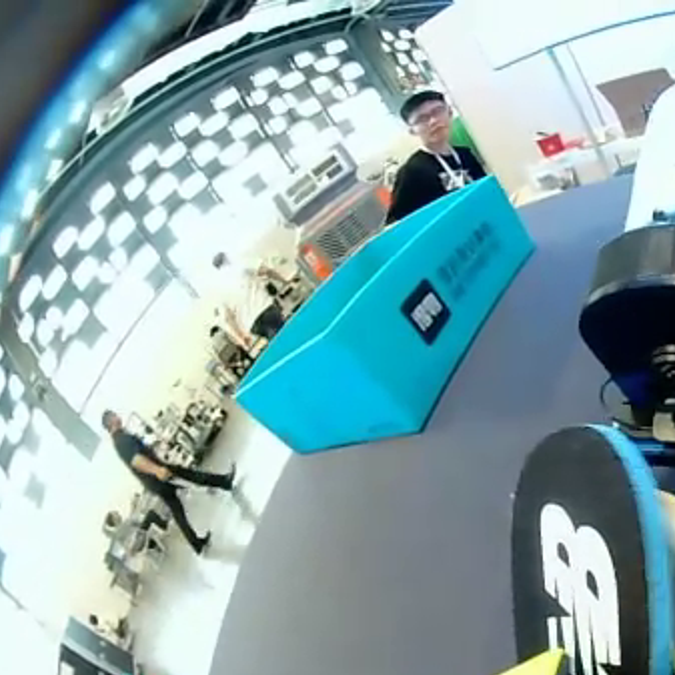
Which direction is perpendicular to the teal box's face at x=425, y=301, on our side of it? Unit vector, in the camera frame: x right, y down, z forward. [0.50, -0.25, -0.83]
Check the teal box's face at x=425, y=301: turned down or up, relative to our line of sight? up
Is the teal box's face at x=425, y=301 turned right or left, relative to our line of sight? right
